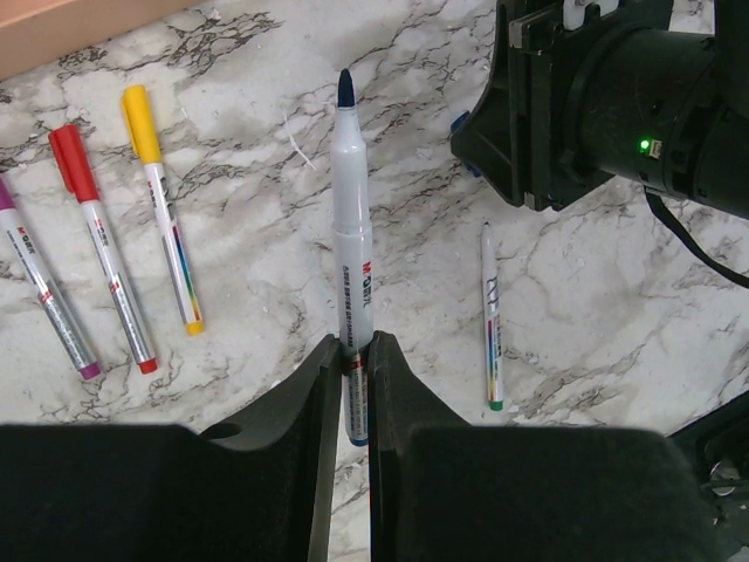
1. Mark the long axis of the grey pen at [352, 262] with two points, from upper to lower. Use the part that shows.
[347, 69] and [358, 447]
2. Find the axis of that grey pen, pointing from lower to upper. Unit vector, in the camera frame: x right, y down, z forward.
x=0.00, y=-0.84, z=-0.54
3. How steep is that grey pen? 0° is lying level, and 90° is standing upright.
28 degrees
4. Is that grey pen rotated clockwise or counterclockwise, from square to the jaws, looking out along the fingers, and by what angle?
0 degrees
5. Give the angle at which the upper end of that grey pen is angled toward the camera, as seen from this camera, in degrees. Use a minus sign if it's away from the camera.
36
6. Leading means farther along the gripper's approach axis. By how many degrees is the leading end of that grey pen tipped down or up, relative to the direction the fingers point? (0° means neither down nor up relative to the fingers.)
up by 73 degrees
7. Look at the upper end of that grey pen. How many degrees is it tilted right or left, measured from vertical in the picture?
left by 2 degrees
